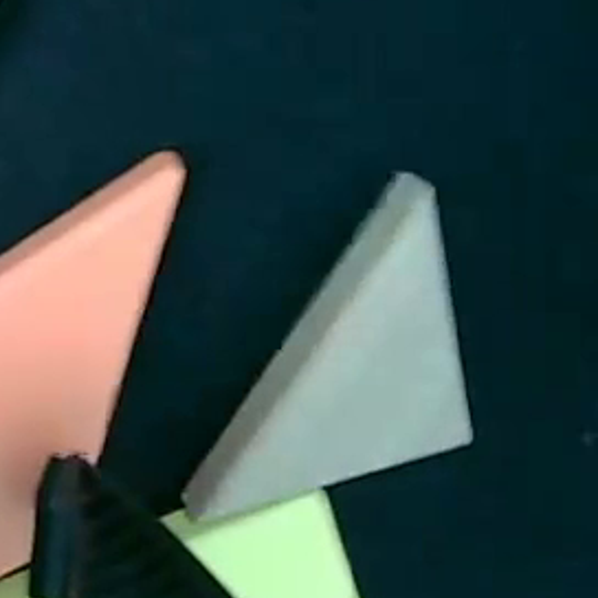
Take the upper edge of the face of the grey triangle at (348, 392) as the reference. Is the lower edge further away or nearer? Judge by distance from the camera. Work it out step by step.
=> Normal (right, down, forward): x=0.39, y=0.38, z=-0.84
Result: Further away
